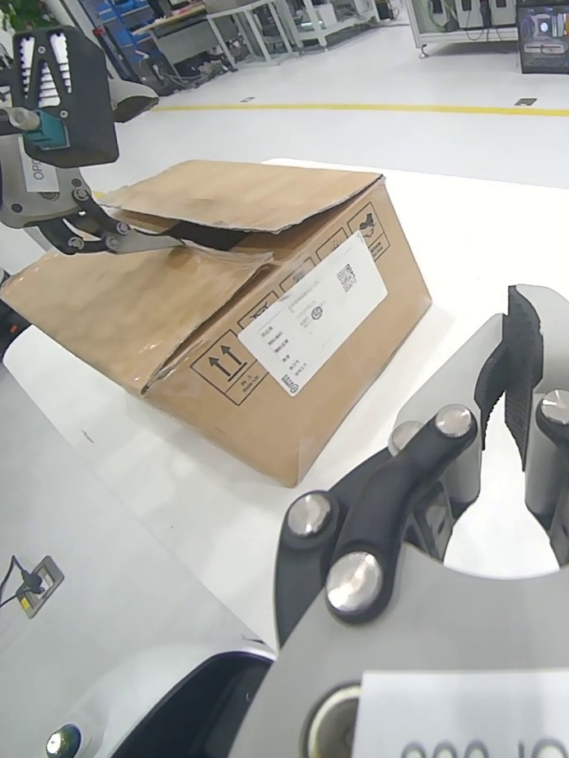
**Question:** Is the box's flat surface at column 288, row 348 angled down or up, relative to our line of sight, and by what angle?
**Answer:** Down by 19°.

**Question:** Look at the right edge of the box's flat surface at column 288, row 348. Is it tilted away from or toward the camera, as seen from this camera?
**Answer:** Away from the camera.

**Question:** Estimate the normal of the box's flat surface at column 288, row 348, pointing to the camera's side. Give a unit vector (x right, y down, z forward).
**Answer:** x=0.59, y=0.30, z=-0.75

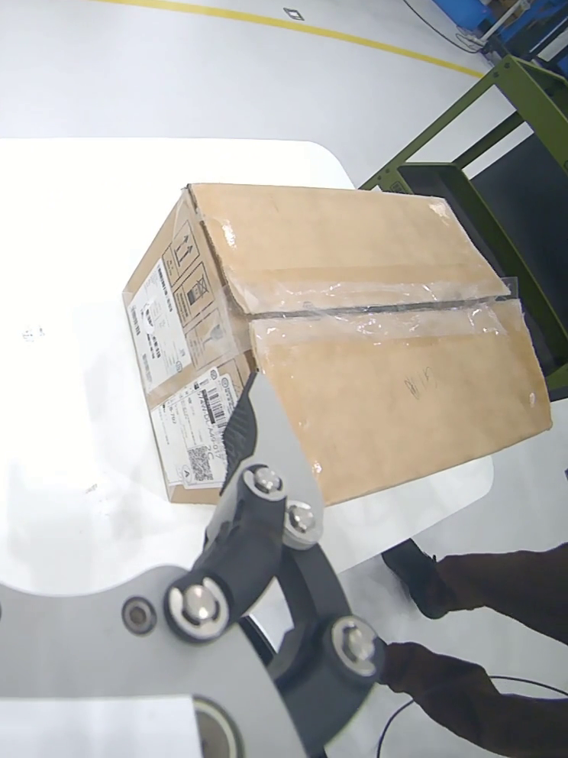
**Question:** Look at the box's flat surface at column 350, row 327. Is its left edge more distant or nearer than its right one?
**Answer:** Nearer.

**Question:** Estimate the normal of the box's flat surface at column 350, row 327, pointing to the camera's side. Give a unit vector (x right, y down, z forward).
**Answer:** x=0.64, y=-0.30, z=-0.71

